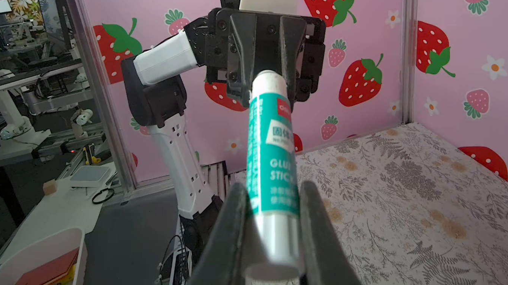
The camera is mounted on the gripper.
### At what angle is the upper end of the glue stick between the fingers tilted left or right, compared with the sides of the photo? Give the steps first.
Ends: upper (267, 70); lower (275, 280)
Result: 2 degrees left.

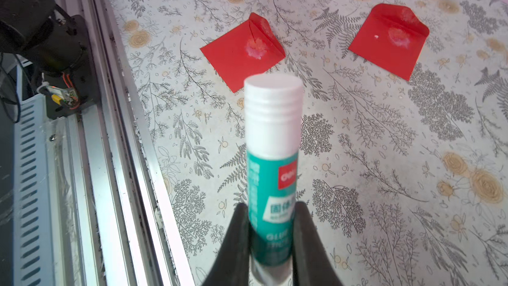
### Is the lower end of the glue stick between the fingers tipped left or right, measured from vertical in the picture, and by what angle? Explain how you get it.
Ends: lower (272, 284); upper (272, 73)
Result: 0 degrees.

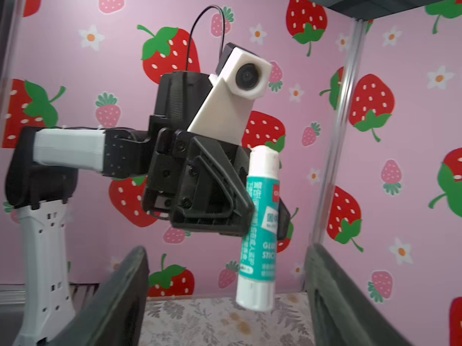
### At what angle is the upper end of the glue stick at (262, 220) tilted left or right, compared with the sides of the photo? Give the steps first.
Ends: upper (268, 146); lower (254, 311)
Result: 5 degrees right.

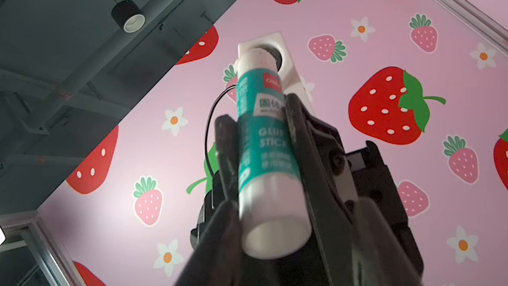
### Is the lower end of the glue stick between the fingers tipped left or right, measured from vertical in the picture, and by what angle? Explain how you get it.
Ends: lower (278, 257); upper (254, 48)
Result: 7 degrees right.

